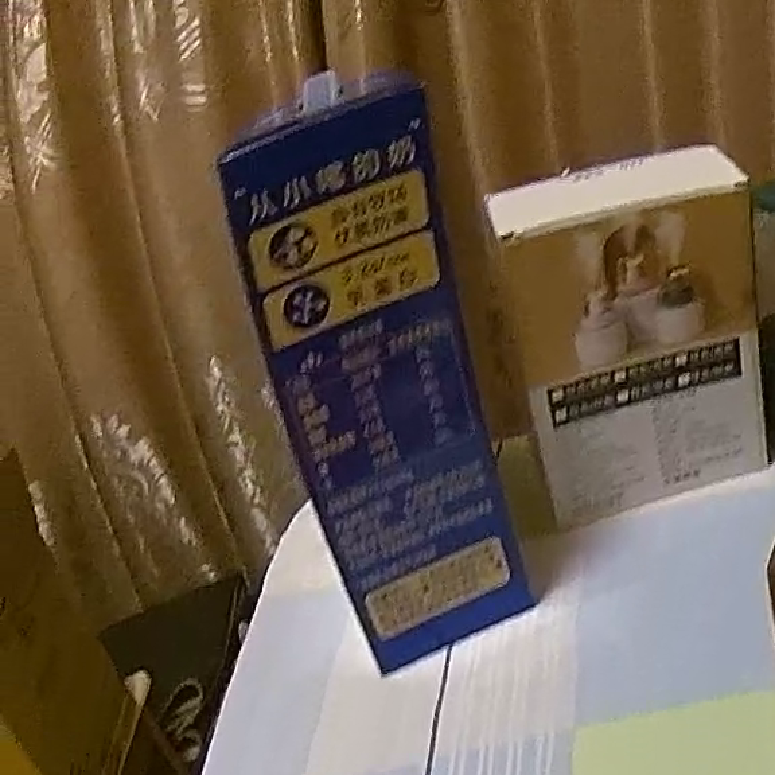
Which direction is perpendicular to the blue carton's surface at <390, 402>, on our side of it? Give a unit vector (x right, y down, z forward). (0.11, 0.31, -0.94)
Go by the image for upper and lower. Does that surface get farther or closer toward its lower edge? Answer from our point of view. farther
